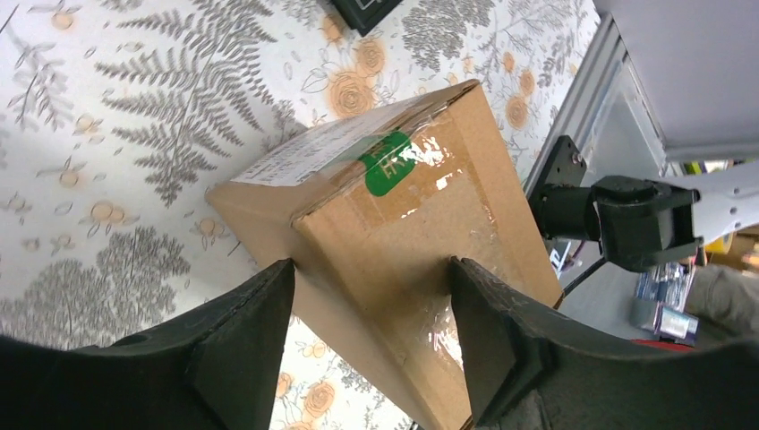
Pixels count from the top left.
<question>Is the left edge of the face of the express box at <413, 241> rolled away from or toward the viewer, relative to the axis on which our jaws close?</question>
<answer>toward</answer>
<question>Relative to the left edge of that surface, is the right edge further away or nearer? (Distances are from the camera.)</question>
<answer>further away</answer>
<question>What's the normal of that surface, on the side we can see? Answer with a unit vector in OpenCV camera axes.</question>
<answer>x=0.53, y=0.05, z=-0.85</answer>
